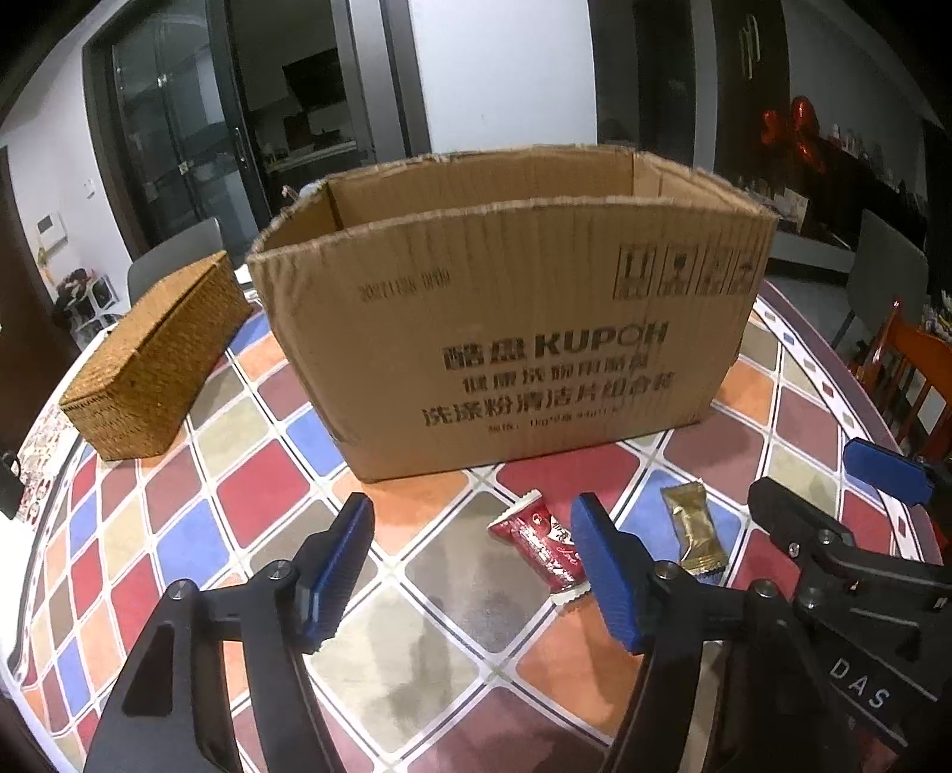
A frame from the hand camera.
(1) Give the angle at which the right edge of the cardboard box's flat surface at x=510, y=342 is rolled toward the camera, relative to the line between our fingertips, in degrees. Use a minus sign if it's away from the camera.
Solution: -6
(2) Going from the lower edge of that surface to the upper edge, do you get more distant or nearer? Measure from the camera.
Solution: Nearer
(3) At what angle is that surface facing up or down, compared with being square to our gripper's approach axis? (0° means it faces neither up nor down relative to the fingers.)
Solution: 32° down
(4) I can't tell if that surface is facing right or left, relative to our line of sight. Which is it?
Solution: Right
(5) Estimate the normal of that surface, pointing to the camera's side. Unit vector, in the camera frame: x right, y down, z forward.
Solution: x=0.12, y=0.70, z=-0.70
